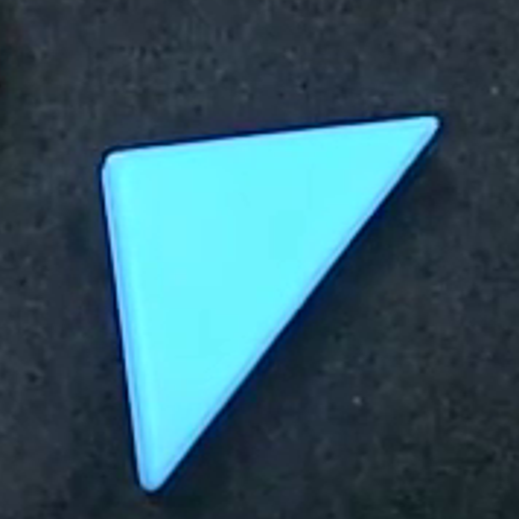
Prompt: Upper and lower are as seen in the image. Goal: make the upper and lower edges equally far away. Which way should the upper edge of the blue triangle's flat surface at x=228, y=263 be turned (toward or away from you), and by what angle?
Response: turn it toward me by 6°

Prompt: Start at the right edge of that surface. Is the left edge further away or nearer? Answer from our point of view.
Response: nearer

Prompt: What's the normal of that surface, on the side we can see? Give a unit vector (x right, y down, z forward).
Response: [0.23, -0.11, -0.97]

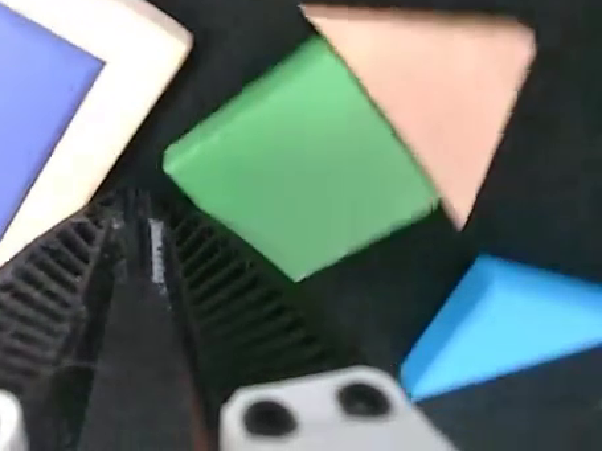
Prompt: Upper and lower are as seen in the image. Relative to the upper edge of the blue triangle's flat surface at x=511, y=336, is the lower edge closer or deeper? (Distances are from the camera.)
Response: deeper

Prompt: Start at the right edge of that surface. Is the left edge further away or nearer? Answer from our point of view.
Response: nearer

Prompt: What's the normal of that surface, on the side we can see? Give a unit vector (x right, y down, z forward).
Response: [0.17, 0.60, -0.78]

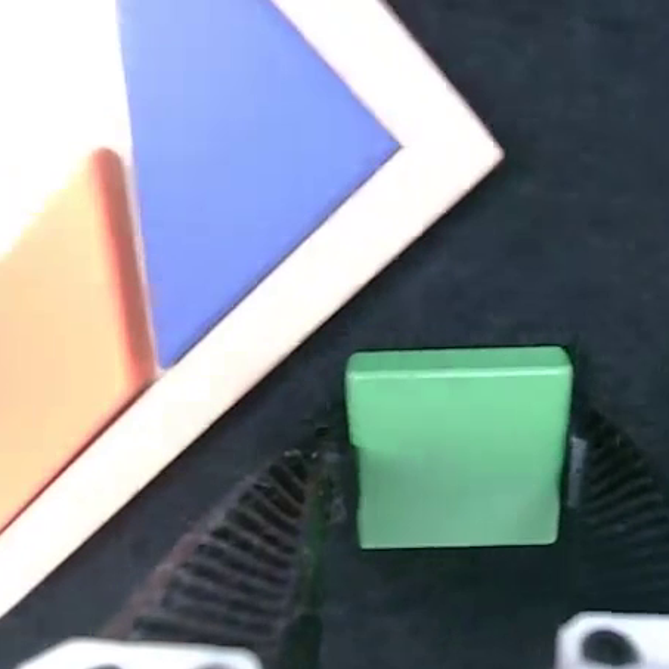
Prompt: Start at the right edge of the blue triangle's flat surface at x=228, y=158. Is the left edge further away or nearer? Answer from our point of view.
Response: further away

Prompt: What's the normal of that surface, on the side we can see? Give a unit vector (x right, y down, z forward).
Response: [-0.15, 0.34, -0.93]

